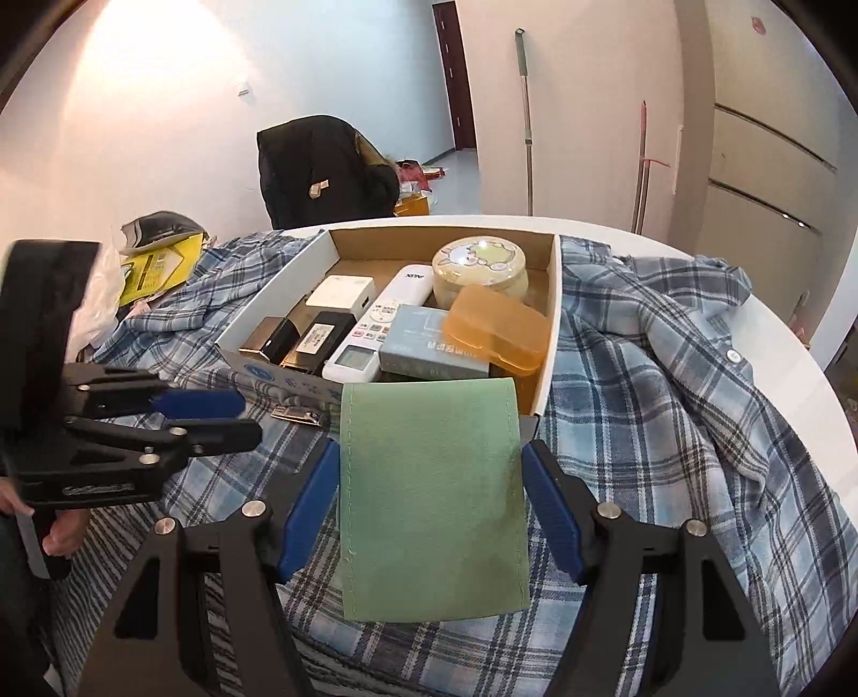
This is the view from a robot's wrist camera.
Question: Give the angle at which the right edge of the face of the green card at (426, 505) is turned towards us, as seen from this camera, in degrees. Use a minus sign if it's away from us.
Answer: 1

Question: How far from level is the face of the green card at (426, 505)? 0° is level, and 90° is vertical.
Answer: 18 degrees

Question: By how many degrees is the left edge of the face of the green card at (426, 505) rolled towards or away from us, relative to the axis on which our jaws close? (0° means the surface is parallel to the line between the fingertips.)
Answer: 1 degree away

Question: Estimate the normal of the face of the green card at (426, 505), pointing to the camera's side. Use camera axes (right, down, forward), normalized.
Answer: (-0.02, -0.46, -0.89)

